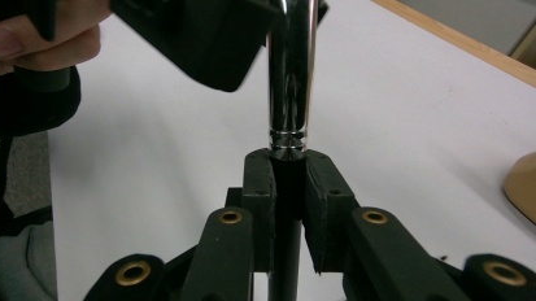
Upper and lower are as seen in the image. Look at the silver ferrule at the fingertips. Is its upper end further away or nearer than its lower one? nearer
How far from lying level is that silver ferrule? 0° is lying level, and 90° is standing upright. 71°
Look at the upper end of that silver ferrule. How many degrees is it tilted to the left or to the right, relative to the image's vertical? right by 3°
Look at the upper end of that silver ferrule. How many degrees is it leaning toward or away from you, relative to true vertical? away by 19°
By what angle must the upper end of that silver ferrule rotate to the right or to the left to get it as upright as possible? turn it right by 6°
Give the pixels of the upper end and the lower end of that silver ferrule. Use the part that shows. x=293, y=0 and x=286, y=159
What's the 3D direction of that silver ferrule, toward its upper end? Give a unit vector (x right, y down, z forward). (0.01, -0.87, -0.48)
